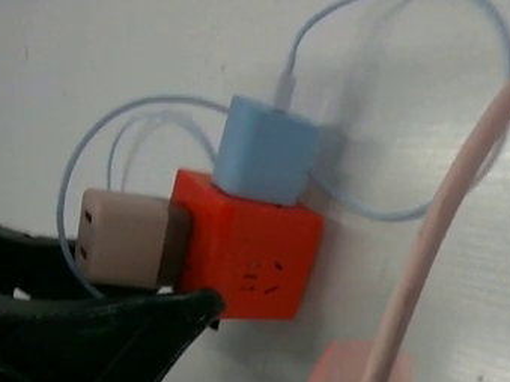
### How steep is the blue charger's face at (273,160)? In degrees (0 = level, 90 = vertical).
75 deg

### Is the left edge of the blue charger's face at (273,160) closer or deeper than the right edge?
closer

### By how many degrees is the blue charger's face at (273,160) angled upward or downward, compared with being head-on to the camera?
13 deg downward

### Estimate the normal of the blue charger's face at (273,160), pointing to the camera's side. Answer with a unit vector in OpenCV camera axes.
(0.39, 0.25, -0.89)

